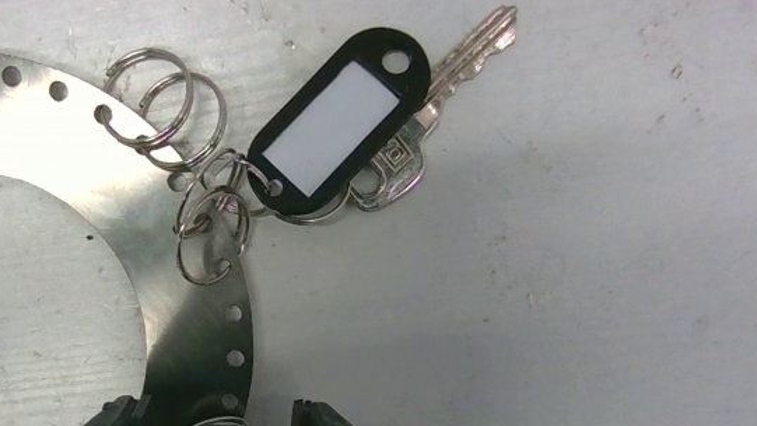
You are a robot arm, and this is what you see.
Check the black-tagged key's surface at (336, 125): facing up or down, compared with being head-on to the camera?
Up.

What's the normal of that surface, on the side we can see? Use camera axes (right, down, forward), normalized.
[0.17, -0.18, -0.97]

